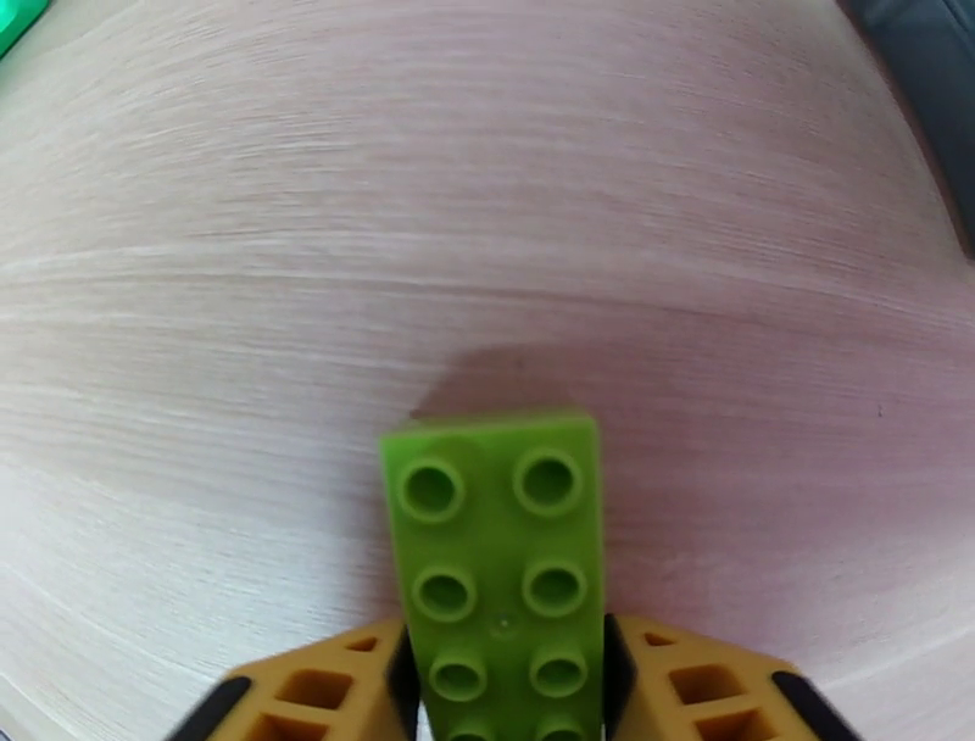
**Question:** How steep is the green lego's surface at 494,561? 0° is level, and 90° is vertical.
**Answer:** 3 degrees

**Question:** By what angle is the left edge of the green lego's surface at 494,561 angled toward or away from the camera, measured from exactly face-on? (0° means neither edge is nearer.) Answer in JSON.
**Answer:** {"direction": "away", "degrees": 2}

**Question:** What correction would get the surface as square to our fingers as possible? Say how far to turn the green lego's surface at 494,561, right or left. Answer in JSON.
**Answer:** {"turn": "none", "degrees": 0}

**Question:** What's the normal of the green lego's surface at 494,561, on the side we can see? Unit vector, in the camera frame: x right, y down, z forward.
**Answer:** [-0.04, 0.01, -1.00]

